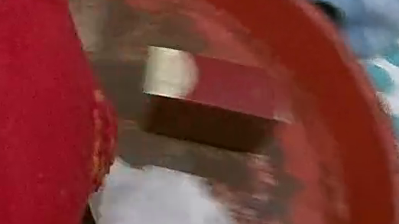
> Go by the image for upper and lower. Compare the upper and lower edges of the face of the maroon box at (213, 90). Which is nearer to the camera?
the lower edge
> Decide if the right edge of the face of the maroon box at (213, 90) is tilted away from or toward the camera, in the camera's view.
away from the camera
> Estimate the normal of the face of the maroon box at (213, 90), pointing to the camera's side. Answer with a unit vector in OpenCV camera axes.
x=0.25, y=-0.55, z=-0.79
